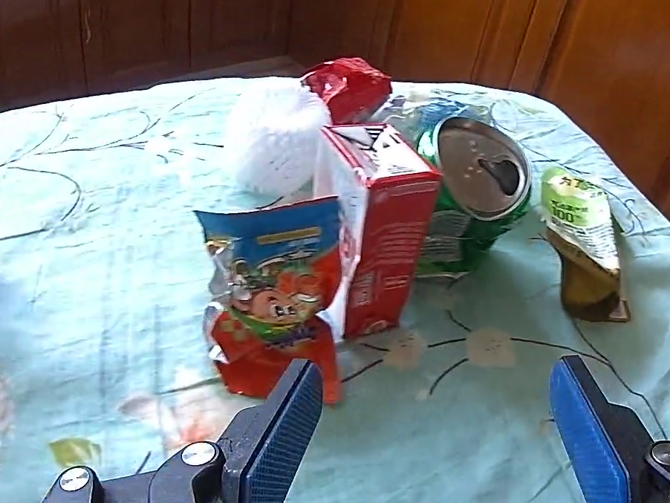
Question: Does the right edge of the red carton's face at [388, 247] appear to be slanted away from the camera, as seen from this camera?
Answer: yep

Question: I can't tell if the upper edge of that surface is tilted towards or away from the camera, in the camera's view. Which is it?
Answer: towards

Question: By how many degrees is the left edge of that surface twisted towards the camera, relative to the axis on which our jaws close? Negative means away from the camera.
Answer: 30

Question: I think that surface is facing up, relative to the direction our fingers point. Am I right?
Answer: nope

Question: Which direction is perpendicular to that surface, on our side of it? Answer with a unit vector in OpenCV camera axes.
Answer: [0.37, 0.63, -0.68]

